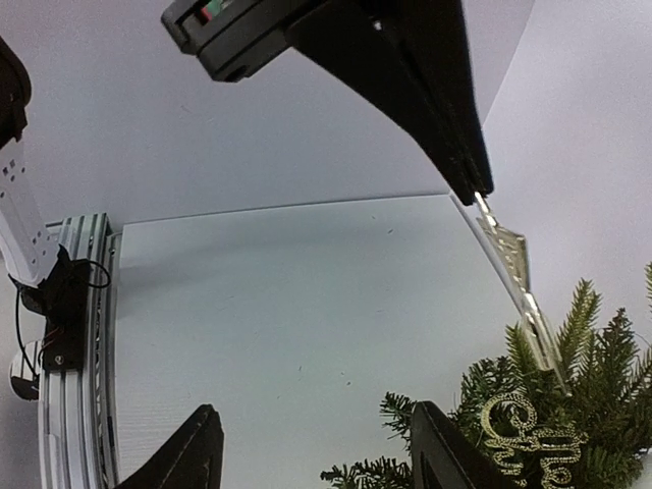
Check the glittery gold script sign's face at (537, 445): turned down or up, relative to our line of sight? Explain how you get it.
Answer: Normal (right, down, forward): x=-0.28, y=-0.66, z=-0.69
Result: up
